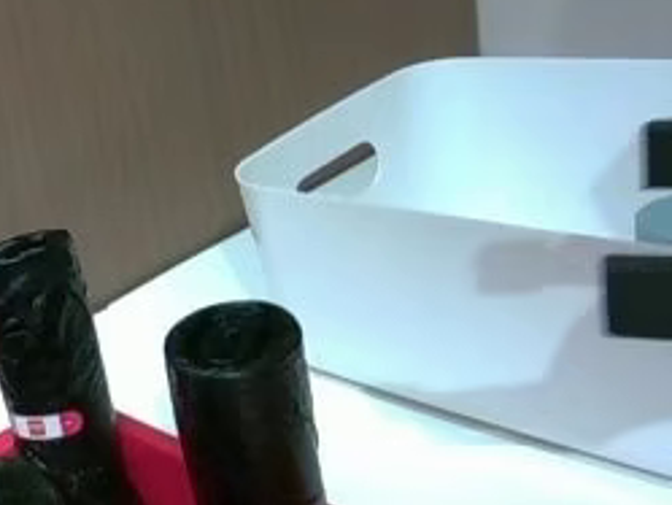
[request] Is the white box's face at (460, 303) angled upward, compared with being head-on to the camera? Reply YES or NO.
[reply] NO
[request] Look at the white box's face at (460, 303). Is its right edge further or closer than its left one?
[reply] Closer
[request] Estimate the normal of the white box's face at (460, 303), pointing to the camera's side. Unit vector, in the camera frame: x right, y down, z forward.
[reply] x=-0.56, y=0.51, z=-0.66
